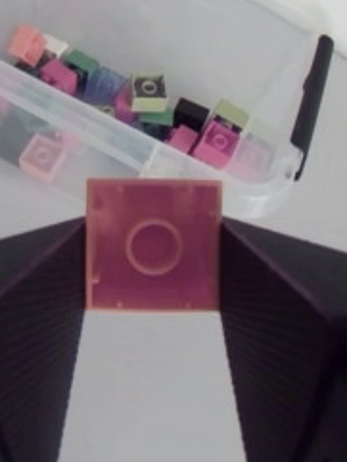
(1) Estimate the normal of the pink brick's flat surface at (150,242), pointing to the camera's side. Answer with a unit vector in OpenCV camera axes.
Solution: x=0.05, y=0.12, z=-0.99
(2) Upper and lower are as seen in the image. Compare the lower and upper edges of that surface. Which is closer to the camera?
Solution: Upper
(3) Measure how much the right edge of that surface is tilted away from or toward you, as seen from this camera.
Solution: 0°
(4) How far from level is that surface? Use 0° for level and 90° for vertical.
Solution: 29°
